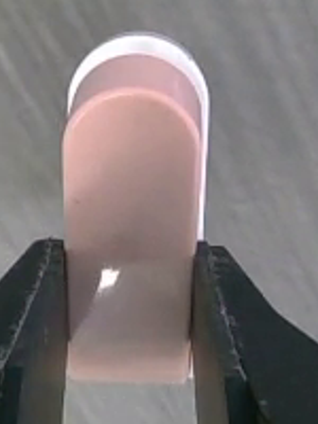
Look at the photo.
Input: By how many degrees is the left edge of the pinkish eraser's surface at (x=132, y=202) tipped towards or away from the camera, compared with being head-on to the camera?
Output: 5 degrees away from the camera.
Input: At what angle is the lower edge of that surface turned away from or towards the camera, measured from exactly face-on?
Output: 29 degrees away from the camera.
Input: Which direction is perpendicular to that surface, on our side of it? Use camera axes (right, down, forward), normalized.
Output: x=-0.04, y=0.50, z=-0.87
